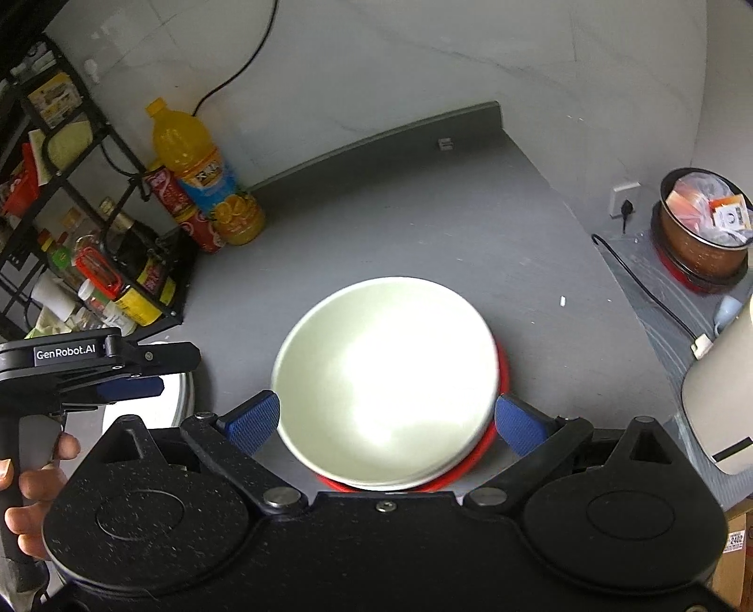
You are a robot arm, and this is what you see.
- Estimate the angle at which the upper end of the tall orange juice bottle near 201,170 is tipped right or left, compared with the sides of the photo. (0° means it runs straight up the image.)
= 35° left
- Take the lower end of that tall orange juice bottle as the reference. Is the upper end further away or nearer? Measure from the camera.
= nearer
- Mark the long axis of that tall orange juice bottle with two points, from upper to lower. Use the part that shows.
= 154,100 and 251,239
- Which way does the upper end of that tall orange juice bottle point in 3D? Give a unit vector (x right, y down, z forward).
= x=-0.35, y=-0.61, z=-0.71
